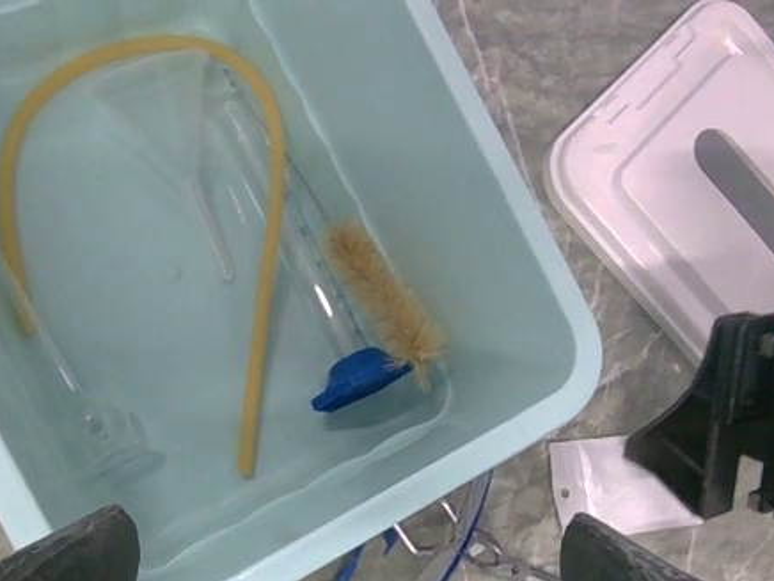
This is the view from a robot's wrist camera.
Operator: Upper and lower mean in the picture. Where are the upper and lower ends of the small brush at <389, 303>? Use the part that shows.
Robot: <334, 225> and <443, 378>
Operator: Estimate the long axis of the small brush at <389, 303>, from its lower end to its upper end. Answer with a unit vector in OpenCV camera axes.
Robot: [-0.54, -0.74, 0.41]
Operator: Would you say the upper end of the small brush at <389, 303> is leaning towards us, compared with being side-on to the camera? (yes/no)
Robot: no
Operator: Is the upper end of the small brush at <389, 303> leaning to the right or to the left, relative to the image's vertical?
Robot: left
